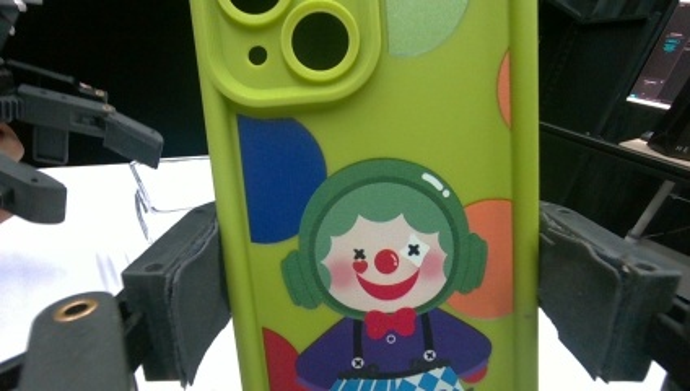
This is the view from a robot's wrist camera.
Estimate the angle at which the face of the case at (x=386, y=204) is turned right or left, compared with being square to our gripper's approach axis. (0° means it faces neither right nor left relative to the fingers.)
left by 1 deg

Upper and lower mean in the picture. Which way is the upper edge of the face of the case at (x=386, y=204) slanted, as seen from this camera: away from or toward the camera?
toward

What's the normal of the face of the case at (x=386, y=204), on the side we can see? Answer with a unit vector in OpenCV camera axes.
(-0.02, 0.18, -0.98)

